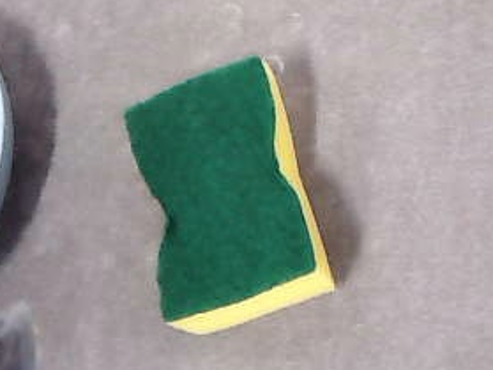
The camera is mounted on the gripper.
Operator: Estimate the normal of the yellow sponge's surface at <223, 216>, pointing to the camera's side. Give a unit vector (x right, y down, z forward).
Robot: x=-0.42, y=-0.27, z=-0.87
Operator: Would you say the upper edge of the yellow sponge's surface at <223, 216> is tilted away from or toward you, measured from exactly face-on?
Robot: away
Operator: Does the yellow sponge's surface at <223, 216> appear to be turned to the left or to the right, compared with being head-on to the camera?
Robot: left
